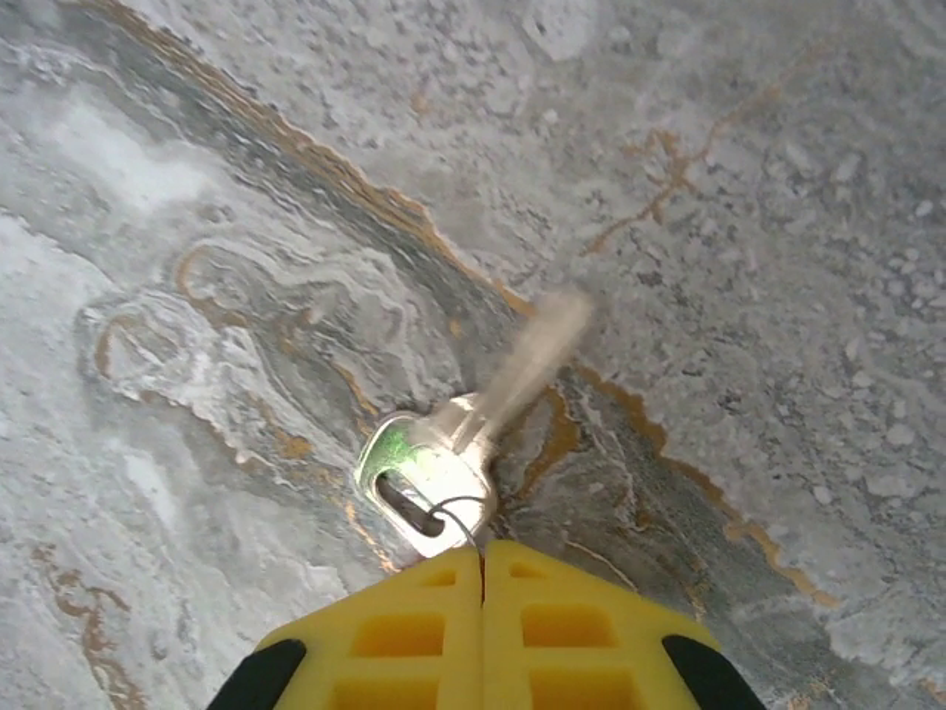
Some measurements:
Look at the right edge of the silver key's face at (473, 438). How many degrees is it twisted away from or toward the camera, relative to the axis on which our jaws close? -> 14° toward
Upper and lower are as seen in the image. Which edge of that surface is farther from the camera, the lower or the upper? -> lower
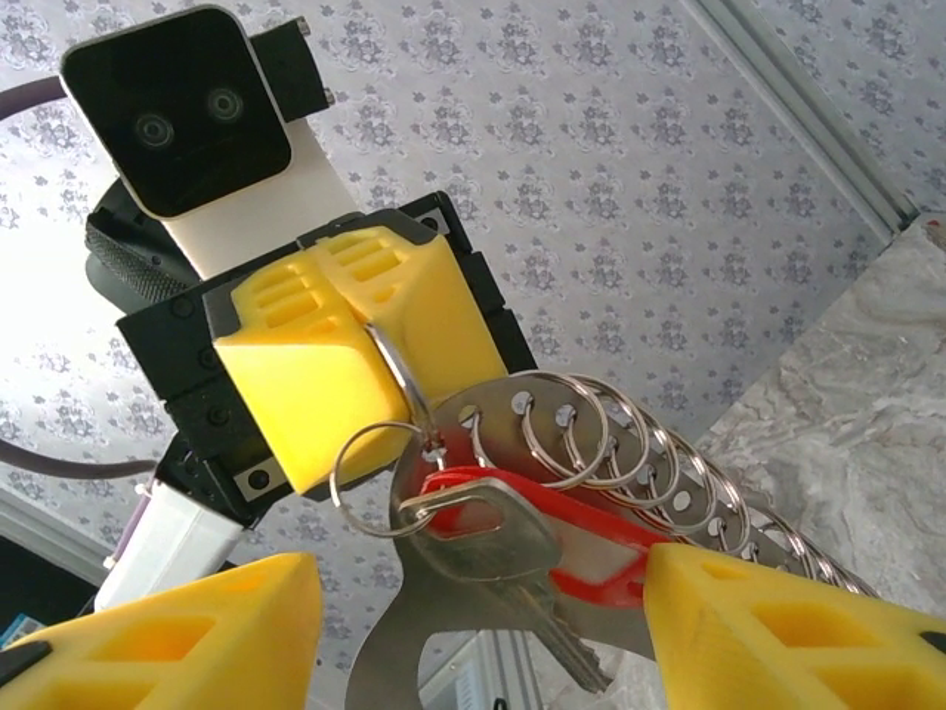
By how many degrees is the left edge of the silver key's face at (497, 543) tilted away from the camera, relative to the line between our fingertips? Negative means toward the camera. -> 9
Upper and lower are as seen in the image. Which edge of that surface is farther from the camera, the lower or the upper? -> lower
